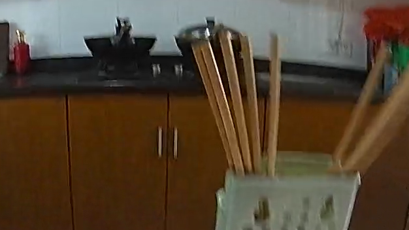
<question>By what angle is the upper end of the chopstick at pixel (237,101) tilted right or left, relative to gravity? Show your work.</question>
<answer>Ends: upper (223,30); lower (247,173)
Axis, lower to upper (right, down, forward): x=-0.18, y=-0.90, z=-0.40
Up: x=0.05, y=-0.99, z=-0.15
Result: 12° left.</answer>
